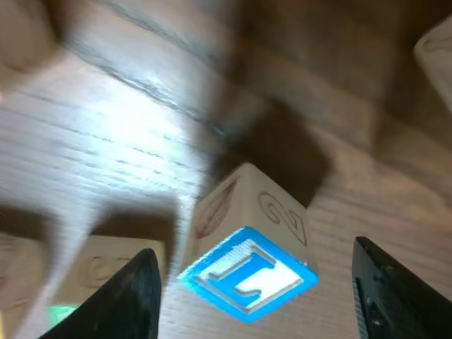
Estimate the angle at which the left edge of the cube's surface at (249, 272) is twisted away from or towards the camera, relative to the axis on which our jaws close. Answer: Towards the camera by 1°.
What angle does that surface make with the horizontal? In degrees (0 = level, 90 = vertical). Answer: 1°.
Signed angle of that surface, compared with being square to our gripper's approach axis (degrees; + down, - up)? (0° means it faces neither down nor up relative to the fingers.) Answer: 5
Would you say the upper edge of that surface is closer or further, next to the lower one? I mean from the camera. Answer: Closer.
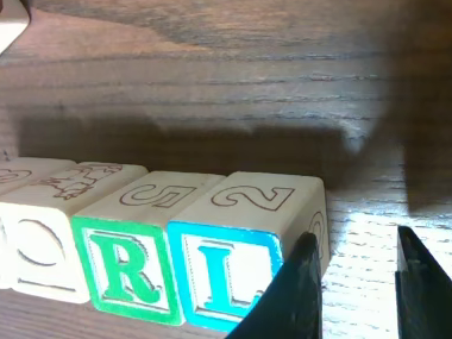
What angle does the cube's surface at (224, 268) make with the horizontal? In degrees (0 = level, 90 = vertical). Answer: 1°.
